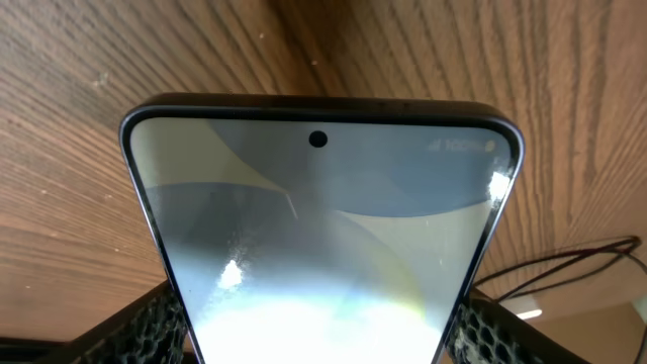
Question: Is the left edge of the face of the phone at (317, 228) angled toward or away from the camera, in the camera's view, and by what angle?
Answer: 5 degrees away

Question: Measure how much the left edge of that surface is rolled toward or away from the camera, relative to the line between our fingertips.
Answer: 3 degrees away

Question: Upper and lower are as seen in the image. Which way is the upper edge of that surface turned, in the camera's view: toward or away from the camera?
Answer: Toward

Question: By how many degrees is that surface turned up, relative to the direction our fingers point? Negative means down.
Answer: -6

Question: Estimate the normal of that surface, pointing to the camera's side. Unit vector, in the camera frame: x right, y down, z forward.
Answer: [-0.06, 0.52, -0.85]

